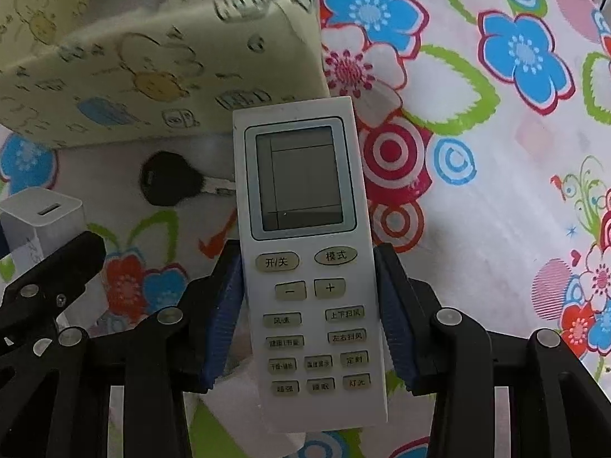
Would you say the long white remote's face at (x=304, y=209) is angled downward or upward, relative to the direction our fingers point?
Up.
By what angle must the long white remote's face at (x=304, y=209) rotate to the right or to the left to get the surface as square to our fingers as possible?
Turn it 5° right.
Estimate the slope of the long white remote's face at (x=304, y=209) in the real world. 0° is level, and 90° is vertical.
2°.
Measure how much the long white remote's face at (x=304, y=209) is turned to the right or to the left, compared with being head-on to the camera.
5° left.
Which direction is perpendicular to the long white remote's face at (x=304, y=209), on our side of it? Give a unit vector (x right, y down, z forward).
x=-0.08, y=-0.05, z=-1.00
